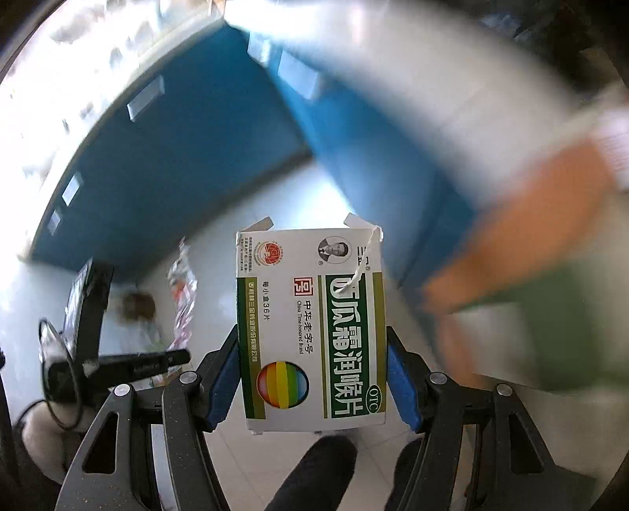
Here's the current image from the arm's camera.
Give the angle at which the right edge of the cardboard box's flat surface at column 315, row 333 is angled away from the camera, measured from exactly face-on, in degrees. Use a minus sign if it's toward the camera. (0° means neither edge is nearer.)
3

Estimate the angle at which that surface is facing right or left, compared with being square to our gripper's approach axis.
3° right.

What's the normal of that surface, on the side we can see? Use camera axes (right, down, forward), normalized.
x=0.05, y=-0.21, z=-0.98

